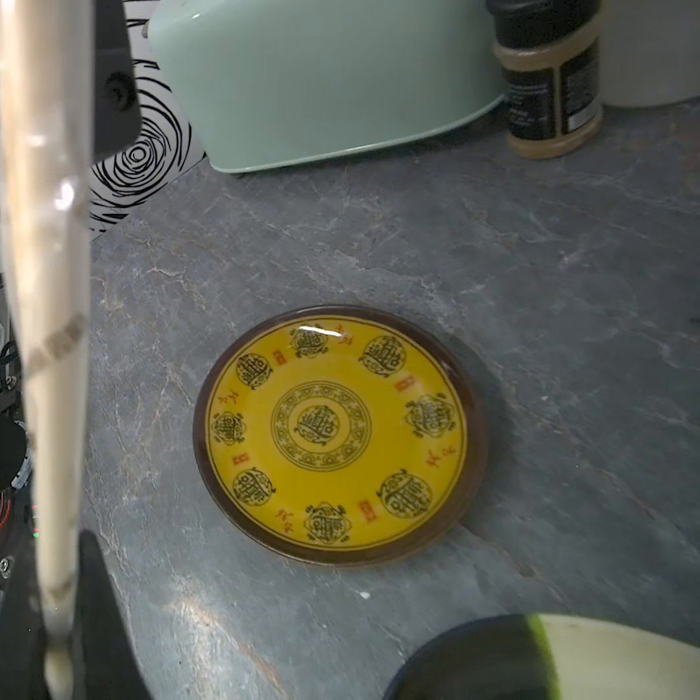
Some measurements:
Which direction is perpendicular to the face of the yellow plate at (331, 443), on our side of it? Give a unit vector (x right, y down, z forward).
[-0.21, -0.49, -0.84]

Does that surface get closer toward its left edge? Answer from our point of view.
no

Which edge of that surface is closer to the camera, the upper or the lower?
lower

